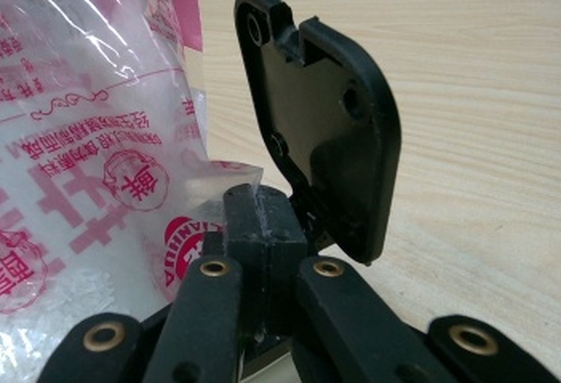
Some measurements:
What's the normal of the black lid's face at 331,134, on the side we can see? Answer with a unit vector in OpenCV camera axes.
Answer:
[-0.88, 0.44, -0.19]
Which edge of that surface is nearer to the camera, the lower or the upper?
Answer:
upper
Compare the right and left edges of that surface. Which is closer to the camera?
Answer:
right
